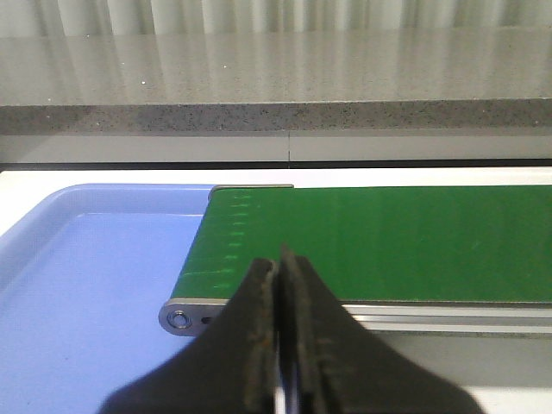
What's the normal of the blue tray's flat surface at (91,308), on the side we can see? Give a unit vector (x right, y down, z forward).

[-0.04, -0.85, -0.52]

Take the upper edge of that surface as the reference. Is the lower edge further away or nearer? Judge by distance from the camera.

Nearer.

